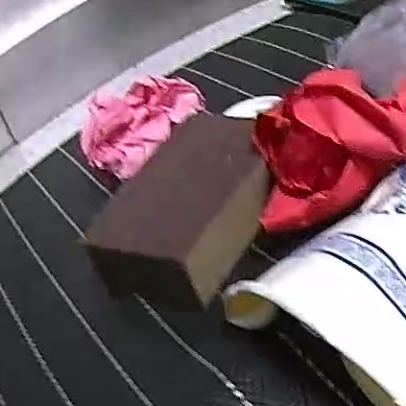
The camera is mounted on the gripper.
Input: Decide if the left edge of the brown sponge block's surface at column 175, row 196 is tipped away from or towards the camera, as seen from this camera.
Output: away
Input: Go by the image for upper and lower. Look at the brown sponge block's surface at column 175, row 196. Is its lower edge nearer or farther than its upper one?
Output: nearer
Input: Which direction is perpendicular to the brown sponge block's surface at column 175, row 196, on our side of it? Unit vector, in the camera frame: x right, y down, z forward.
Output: x=-0.29, y=-0.73, z=-0.62
